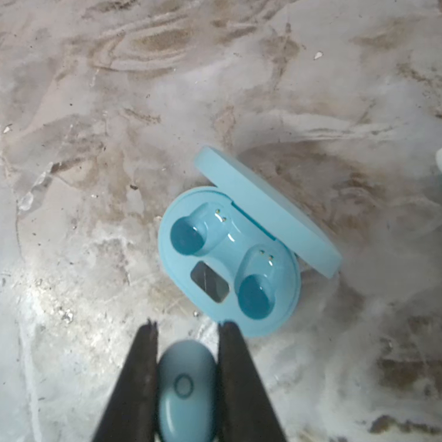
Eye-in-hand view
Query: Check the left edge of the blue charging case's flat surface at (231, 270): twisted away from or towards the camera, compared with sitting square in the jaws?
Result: away
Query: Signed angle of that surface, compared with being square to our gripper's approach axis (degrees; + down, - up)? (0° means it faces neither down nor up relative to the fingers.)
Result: -38
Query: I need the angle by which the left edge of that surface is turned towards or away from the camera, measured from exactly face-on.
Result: away by 3°
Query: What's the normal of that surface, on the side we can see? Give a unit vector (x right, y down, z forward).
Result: (-0.08, 0.04, -1.00)
